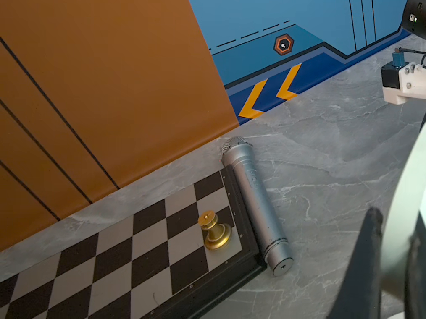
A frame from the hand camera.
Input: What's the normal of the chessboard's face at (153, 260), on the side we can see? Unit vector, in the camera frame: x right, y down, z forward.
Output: x=-0.37, y=-0.69, z=-0.62
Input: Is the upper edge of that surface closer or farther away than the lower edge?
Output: farther away
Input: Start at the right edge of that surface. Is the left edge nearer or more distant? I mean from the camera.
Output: more distant
